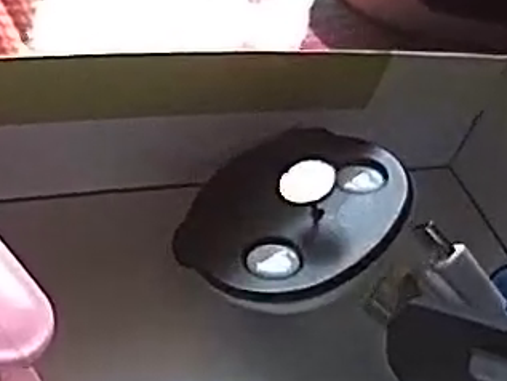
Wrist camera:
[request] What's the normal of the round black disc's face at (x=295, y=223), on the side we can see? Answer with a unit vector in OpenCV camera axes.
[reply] (-0.18, -0.72, -0.68)
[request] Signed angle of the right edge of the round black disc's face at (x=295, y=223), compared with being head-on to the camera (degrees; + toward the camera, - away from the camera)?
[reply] 11
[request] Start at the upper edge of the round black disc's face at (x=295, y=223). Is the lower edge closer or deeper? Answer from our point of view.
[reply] Closer.
